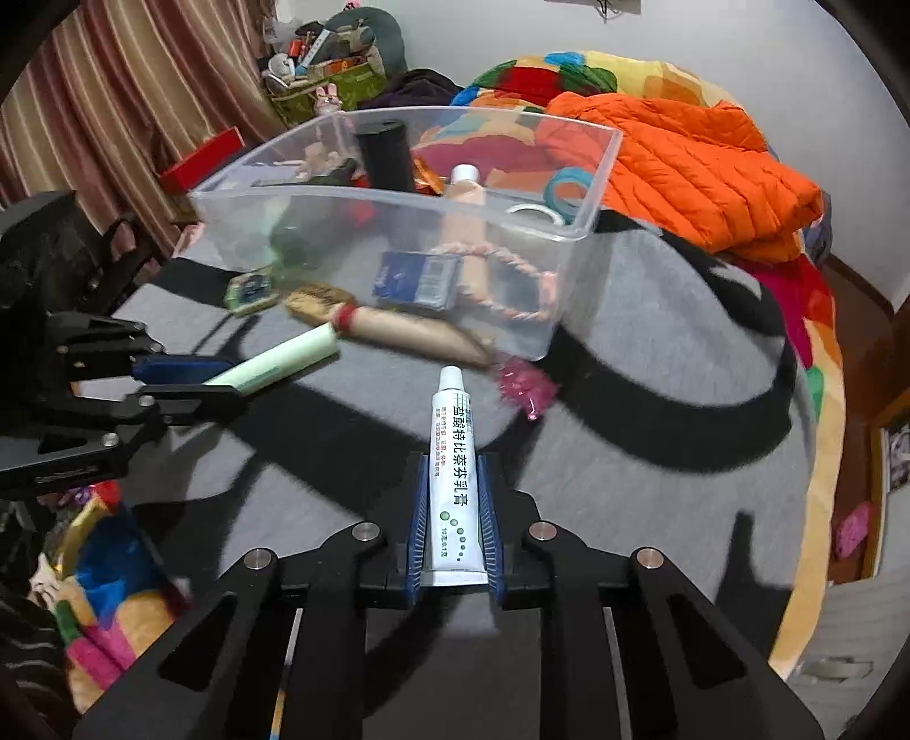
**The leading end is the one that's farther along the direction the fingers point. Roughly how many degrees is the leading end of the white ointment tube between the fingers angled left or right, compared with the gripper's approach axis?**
Left by 1 degree

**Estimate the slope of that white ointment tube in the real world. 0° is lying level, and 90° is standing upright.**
7 degrees

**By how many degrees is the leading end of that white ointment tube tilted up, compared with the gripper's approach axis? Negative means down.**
33

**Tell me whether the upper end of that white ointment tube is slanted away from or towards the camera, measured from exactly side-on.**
Away from the camera

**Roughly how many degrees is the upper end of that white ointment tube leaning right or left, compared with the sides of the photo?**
Left by 2 degrees

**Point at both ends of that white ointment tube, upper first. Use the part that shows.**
<449, 366> and <456, 586>

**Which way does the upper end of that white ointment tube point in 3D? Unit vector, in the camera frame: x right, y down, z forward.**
[-0.03, -0.72, 0.69]

